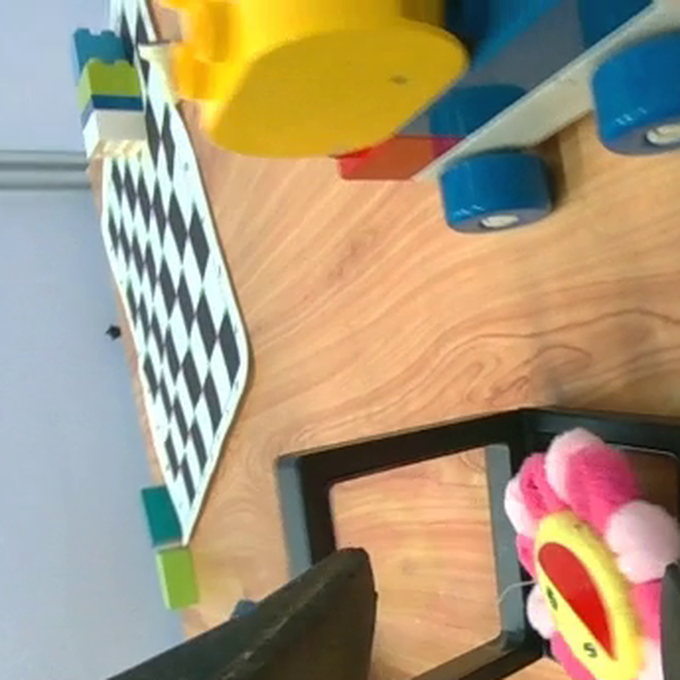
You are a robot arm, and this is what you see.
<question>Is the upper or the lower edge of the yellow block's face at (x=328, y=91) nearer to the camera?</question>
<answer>The upper edge</answer>
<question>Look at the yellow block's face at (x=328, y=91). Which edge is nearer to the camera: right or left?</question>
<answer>The left edge</answer>
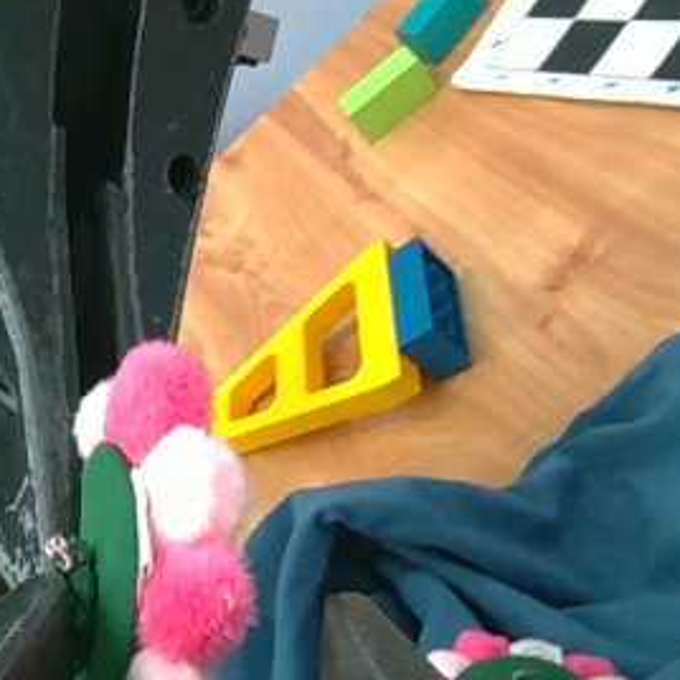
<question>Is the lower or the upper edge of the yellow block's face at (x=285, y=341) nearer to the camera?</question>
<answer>The lower edge</answer>
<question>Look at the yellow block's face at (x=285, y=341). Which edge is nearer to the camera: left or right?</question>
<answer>The right edge</answer>
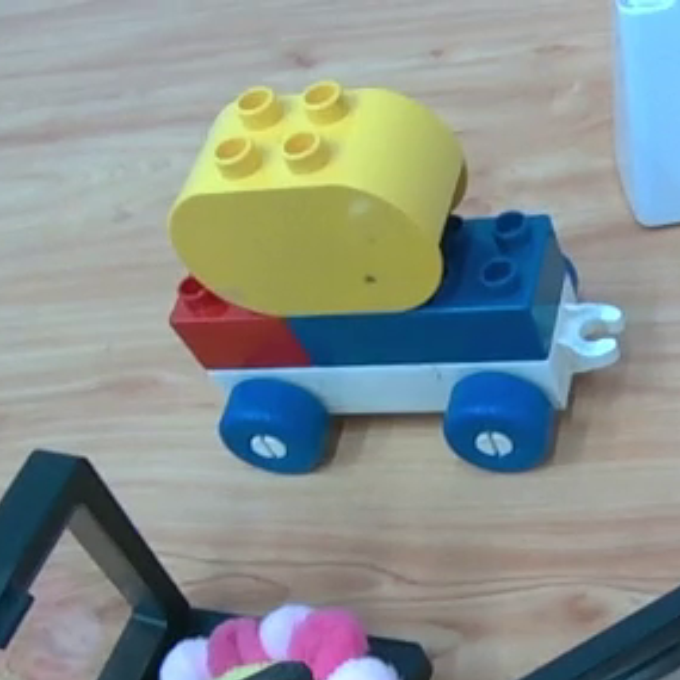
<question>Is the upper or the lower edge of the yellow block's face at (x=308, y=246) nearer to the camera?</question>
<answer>The upper edge</answer>
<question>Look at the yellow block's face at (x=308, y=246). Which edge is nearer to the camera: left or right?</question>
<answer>The right edge</answer>
